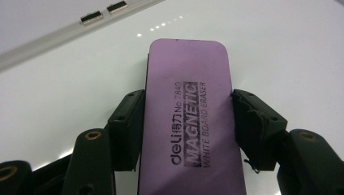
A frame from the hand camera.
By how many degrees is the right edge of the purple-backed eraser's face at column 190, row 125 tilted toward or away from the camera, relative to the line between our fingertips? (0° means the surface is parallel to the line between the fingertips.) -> 2 degrees away.
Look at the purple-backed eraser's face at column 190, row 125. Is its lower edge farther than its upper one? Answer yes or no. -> No.
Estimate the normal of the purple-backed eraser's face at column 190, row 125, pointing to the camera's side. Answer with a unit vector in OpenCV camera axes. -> [0.04, -0.40, -0.92]
